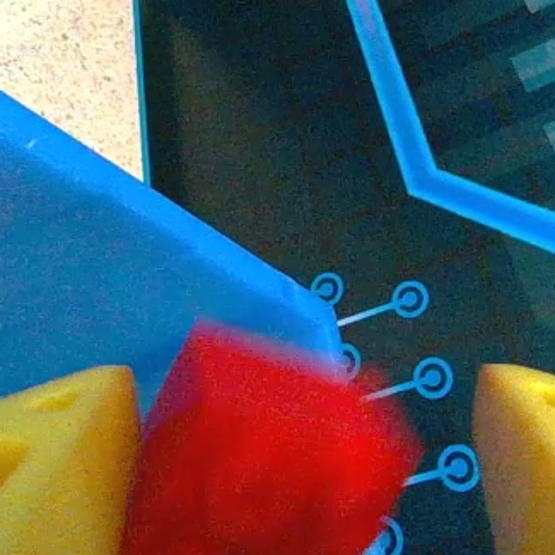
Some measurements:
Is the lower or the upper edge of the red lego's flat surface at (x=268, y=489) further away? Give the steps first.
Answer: Normal (right, down, forward): [0.03, 0.20, -0.98]
Result: lower
